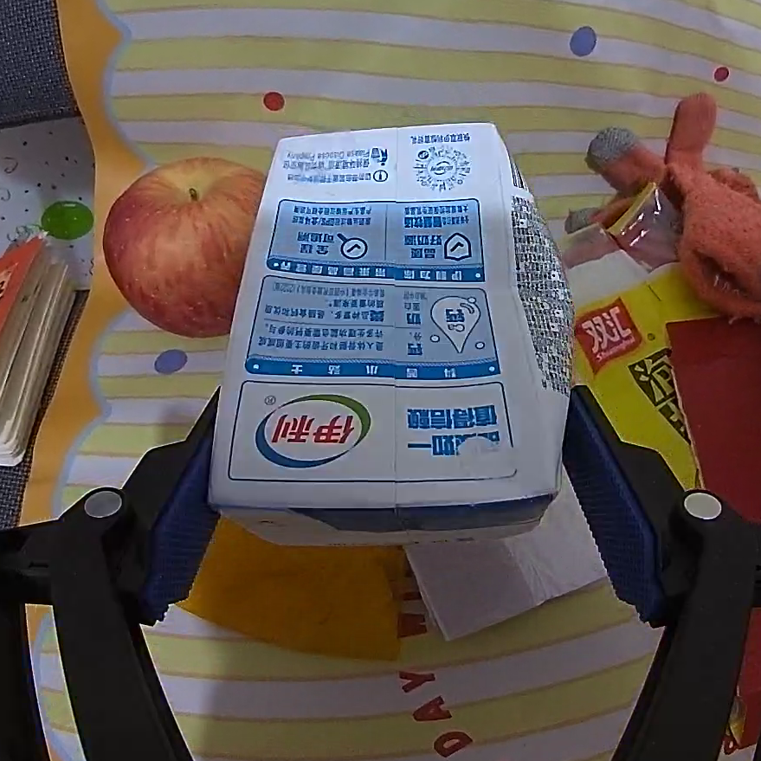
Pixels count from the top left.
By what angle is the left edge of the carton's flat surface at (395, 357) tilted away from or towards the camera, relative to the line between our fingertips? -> Away from the camera by 2 degrees
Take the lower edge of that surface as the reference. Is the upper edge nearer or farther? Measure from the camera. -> Farther
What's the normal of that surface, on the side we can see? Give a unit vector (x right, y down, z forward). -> x=-0.04, y=-0.44, z=-0.90
